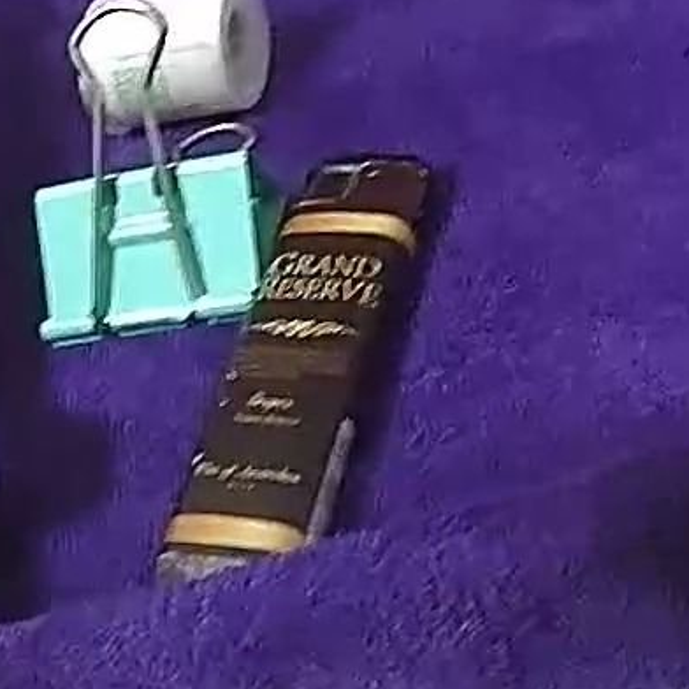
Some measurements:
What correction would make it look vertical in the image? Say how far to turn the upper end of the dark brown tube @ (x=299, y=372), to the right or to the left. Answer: turn it left by 20°
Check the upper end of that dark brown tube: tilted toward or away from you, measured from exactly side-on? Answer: away
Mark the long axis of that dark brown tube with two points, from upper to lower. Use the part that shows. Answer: (x=391, y=147) and (x=223, y=603)
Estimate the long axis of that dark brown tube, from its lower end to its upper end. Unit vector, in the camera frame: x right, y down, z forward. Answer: x=0.27, y=-0.77, z=0.58
